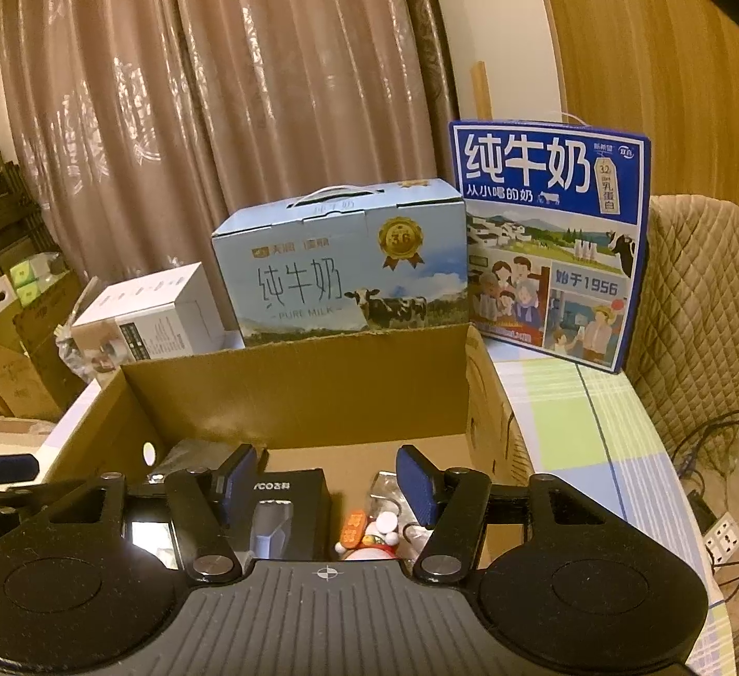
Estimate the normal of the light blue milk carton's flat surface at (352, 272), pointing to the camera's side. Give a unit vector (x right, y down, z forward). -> x=0.02, y=0.53, z=-0.84
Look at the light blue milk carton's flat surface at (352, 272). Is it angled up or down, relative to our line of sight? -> Down.
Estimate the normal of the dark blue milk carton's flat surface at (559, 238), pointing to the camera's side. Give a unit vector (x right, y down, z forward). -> x=-0.59, y=0.49, z=-0.65
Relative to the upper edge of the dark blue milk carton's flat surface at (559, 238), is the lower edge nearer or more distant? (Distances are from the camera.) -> More distant.
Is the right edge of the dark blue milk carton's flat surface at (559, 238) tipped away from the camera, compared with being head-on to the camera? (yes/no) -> No.
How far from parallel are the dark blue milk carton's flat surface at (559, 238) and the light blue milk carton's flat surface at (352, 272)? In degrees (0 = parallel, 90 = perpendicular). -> 38°.
